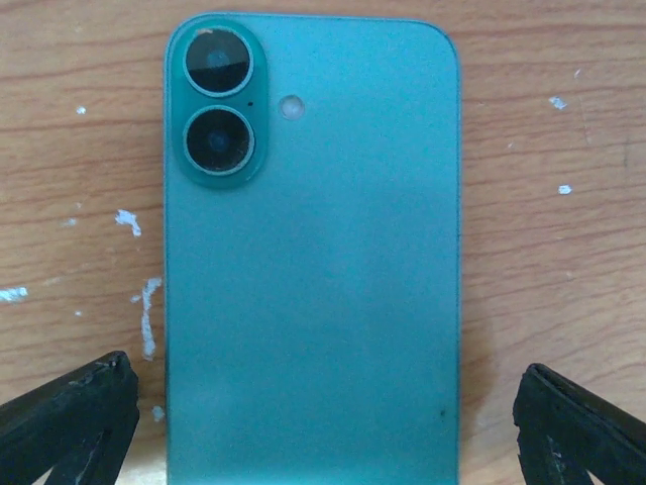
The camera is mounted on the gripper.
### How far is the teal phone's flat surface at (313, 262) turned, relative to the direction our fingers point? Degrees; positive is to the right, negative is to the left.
7

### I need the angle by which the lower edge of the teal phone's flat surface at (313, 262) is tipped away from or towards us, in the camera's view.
Away by 4°

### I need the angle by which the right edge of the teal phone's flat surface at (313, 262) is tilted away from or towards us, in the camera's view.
Away by 4°

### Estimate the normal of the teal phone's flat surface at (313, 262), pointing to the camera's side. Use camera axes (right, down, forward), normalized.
[0.09, 0.02, -1.00]

